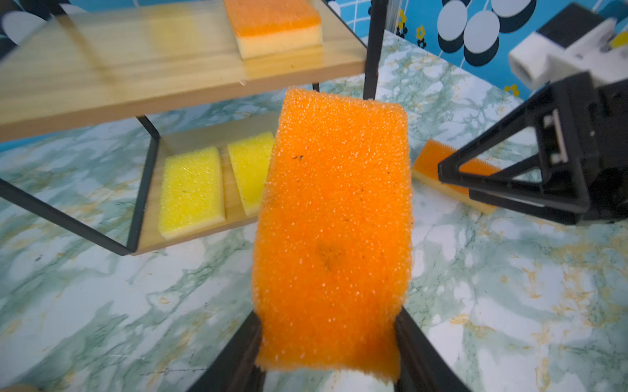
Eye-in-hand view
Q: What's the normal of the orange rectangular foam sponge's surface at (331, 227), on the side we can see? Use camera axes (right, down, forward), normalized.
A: (-0.01, -0.36, -0.93)
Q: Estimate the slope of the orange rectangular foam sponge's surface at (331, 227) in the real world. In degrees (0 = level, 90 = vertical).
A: 14 degrees
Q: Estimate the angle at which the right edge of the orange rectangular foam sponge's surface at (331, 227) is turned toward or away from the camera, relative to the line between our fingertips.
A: away by 2 degrees
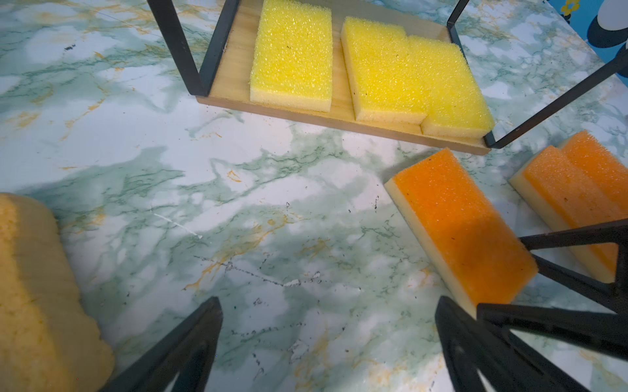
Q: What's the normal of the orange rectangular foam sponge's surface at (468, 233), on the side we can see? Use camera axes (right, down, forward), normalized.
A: (0.14, -0.38, -0.91)
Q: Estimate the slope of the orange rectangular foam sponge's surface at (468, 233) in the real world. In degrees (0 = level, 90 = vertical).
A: 1 degree
